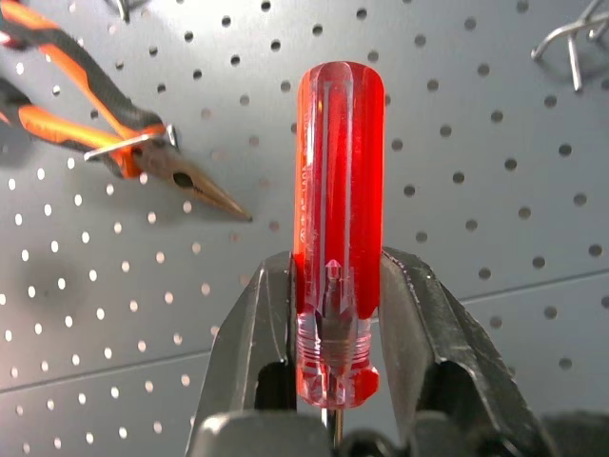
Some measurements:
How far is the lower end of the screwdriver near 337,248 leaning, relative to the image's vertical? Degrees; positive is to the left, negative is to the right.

1

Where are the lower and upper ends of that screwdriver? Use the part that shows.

332,443 and 341,62

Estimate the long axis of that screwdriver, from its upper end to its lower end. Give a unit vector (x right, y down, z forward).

(-0.03, 1.00, -0.04)

